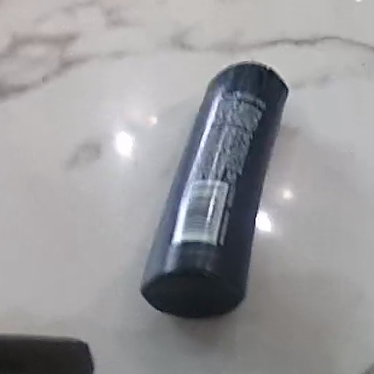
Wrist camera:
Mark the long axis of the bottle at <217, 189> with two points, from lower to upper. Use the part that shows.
<186, 318> and <261, 65>
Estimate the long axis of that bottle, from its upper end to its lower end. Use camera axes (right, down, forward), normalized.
(-0.21, 0.72, -0.66)
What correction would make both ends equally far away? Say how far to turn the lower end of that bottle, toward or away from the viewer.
Turn it 44° away from the viewer.
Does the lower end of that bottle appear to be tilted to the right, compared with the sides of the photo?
No.
